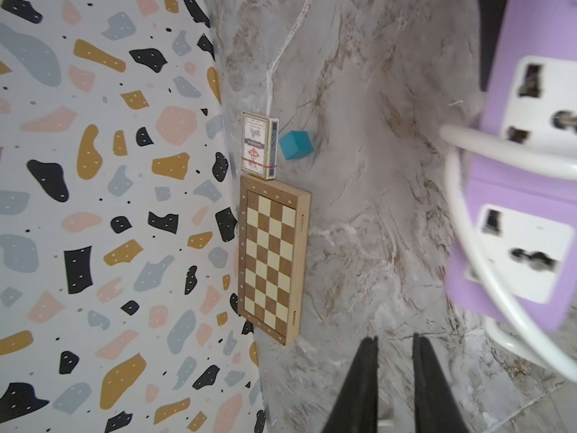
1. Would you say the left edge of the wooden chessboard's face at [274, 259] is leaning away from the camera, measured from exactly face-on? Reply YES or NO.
YES
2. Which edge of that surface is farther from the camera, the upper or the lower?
Lower
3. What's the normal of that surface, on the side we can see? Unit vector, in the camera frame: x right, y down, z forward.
[-0.72, 0.22, -0.66]
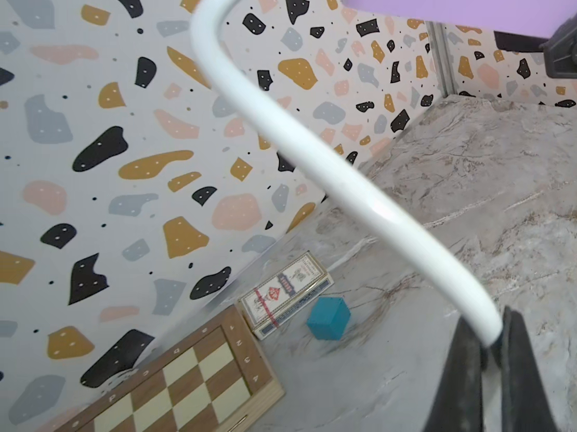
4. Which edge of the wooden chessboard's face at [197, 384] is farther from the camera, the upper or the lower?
Upper
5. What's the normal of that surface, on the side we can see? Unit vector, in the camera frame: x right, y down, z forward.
[-0.40, -0.74, -0.54]
